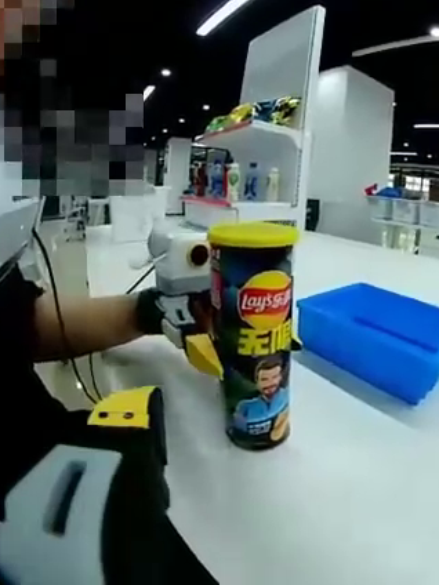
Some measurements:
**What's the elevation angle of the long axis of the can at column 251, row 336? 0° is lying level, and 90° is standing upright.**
89°

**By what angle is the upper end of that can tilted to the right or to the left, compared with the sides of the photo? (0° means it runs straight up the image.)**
left by 1°

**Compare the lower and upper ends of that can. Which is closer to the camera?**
upper

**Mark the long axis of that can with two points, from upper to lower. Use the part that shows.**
column 253, row 222 and column 258, row 449

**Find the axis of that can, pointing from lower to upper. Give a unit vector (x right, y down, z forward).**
x=-0.02, y=-0.94, z=-0.34

